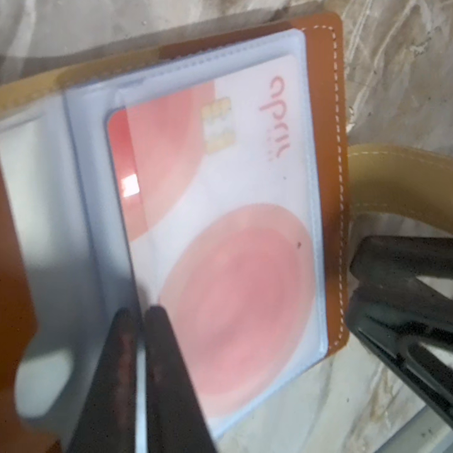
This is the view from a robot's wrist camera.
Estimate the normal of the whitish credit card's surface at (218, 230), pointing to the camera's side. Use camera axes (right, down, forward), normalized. [0.60, 0.34, -0.72]
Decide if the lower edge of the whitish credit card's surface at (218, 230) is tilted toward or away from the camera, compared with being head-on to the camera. away
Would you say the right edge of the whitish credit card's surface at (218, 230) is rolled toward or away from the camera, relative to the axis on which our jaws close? away
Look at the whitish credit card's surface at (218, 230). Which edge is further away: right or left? right
